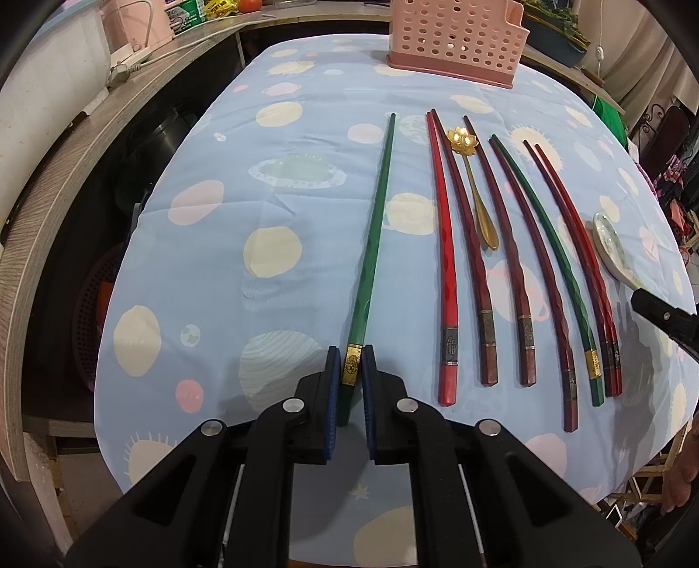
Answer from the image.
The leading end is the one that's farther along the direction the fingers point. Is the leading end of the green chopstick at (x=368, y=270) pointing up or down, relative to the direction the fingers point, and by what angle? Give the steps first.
Ends: upper (x=393, y=113); lower (x=339, y=426)
Axis, lower to upper (right, down, forward): (0.18, -0.90, 0.39)
Fingers: (-0.01, -0.27, 0.96)
Result: 51° up

